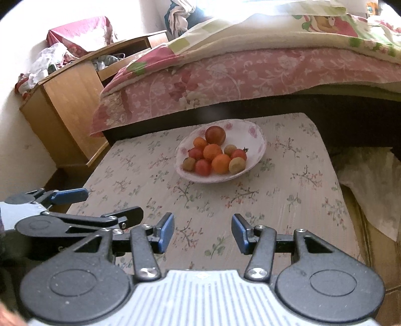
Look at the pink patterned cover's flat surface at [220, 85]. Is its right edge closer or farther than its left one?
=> closer
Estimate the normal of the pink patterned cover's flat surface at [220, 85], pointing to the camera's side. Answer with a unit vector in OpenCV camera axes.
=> [-0.33, 0.39, -0.86]
